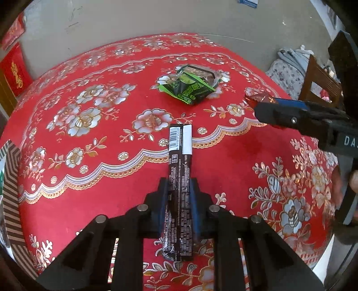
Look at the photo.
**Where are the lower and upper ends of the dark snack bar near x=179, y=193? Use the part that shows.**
x=177, y=261 and x=180, y=124

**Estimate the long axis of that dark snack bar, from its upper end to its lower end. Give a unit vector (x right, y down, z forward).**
(-0.02, 0.84, -0.54)

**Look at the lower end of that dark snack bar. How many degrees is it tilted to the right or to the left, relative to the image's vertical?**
1° to the left

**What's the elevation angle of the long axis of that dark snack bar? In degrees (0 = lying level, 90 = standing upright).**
0°

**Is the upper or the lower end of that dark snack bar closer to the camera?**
the lower end

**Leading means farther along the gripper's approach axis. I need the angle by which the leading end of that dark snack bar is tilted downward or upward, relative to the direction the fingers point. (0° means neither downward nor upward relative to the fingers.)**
43° upward

